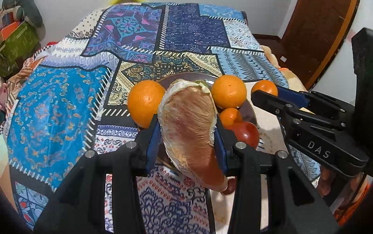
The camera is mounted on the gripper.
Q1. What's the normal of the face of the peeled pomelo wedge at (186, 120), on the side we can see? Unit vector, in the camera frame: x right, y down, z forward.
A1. [-0.29, 0.45, -0.85]

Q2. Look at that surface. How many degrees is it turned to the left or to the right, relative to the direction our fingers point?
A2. Left by 17 deg

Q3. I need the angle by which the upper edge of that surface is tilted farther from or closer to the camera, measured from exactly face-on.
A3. Closer by 30 deg

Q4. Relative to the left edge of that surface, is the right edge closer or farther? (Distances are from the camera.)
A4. Closer

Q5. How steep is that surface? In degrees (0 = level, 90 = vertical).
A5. 59 deg

